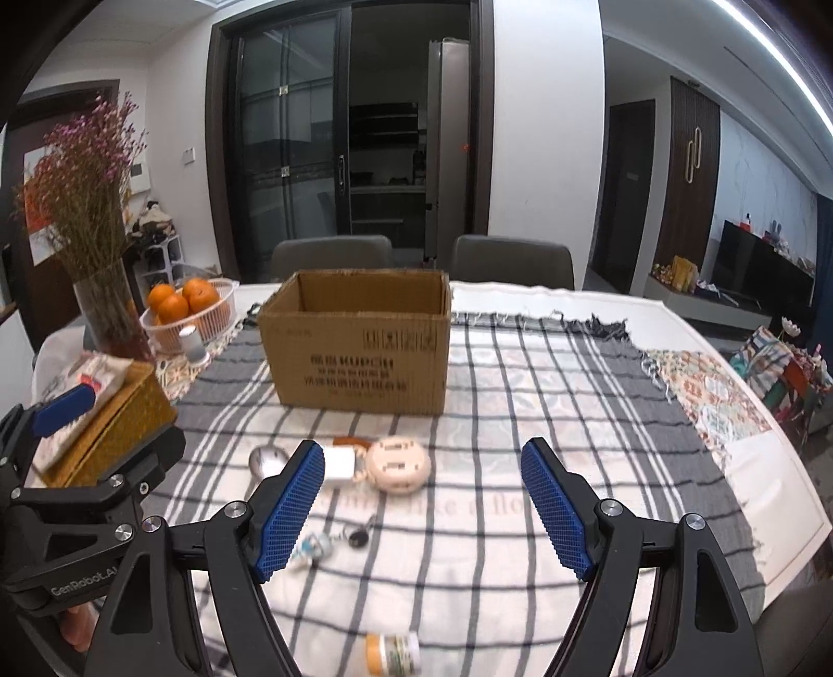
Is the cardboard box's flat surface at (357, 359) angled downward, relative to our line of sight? Yep
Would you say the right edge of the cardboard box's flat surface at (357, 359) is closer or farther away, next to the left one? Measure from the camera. Closer
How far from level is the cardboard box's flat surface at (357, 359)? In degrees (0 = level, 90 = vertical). 89 degrees
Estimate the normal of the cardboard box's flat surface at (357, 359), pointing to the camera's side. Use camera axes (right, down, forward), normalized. [-0.08, 0.53, -0.84]
